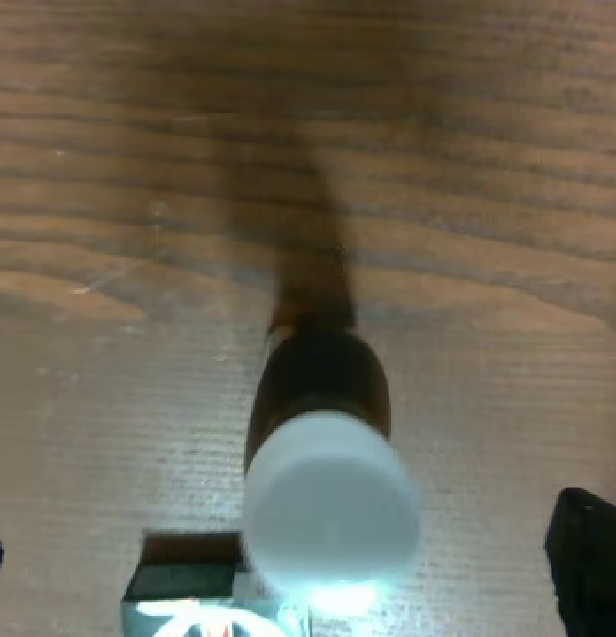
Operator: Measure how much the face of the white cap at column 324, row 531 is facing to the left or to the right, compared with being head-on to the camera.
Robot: 1 degree to the left
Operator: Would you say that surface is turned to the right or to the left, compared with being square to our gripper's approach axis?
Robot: to the left
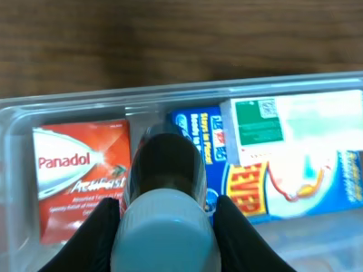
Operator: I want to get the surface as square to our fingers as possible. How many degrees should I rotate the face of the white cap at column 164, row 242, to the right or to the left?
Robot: 0 degrees
